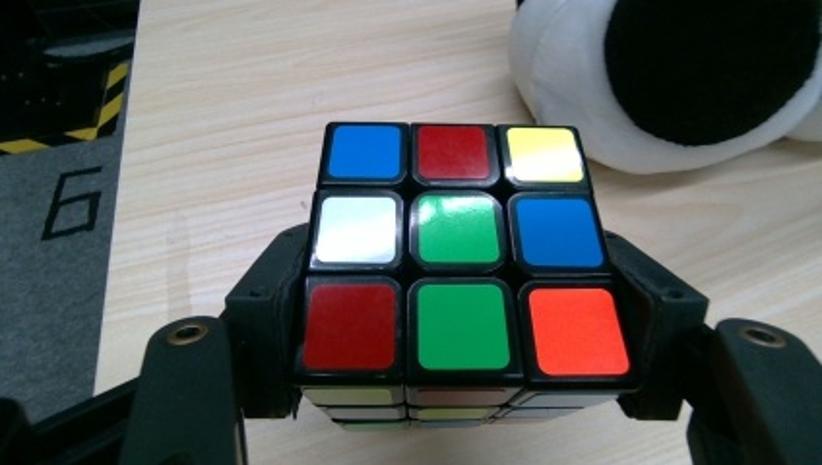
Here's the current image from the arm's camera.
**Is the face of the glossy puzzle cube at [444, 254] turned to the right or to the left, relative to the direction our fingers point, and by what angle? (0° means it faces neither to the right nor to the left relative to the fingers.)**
to the left by 1 degree

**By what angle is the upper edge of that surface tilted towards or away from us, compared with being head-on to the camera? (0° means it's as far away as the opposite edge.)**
away from us by 23 degrees

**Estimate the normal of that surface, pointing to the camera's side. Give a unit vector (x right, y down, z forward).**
[-0.01, -0.44, -0.90]

